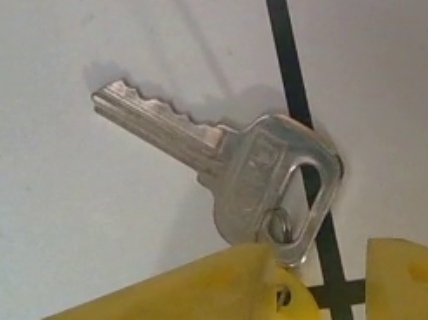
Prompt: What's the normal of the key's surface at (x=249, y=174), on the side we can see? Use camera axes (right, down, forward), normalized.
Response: x=-0.48, y=0.07, z=-0.88

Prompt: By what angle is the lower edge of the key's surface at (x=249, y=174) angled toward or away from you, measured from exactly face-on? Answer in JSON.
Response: {"direction": "away", "degrees": 6}

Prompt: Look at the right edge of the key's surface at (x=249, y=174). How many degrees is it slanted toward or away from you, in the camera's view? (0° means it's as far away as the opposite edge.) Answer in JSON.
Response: {"direction": "toward", "degrees": 26}

